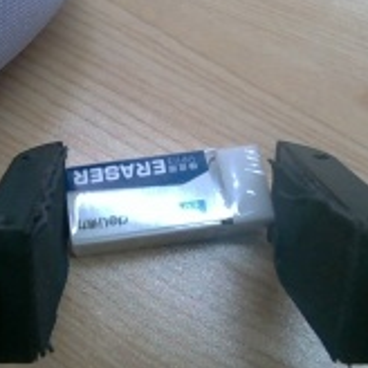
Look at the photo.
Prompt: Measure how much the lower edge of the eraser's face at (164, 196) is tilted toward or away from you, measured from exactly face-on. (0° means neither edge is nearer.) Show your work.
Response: Normal (right, down, forward): [0.09, -0.31, -0.94]
Result: 17 degrees toward me

